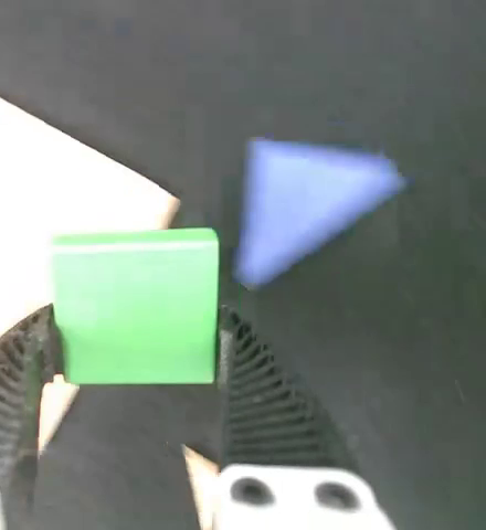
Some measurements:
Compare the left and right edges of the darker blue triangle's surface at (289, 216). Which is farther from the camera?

right

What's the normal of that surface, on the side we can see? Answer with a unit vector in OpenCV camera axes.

[0.14, 0.06, -0.99]

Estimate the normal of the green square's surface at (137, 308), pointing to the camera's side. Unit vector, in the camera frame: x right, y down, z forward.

[0.17, 0.27, -0.95]

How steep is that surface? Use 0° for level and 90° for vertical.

6°

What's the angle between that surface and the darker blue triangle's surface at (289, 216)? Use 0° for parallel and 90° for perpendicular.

12°

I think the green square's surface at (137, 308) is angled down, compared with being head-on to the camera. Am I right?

yep

